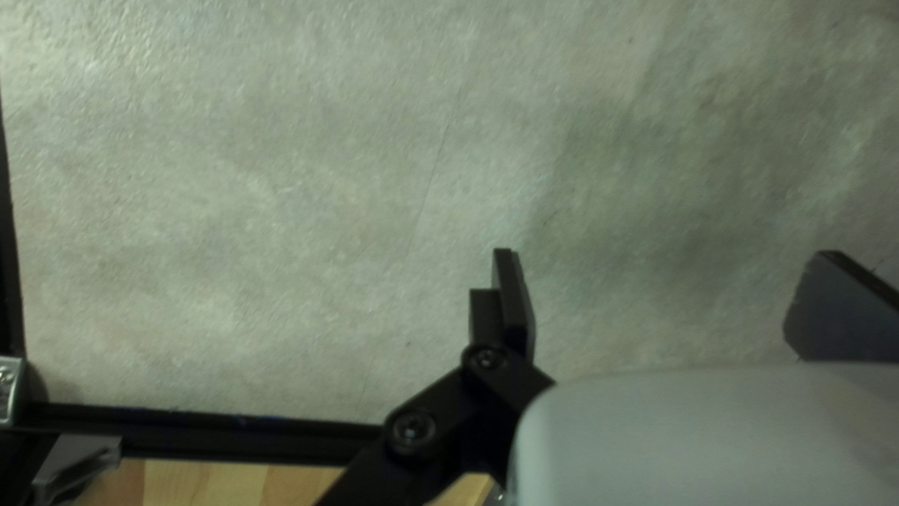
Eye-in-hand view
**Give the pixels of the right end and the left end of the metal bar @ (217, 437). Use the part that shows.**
(379, 452) and (15, 418)

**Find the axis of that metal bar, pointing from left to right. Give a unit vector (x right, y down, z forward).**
[0.92, 0.22, 0.33]

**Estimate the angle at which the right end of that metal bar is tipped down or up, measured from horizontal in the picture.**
5 deg down

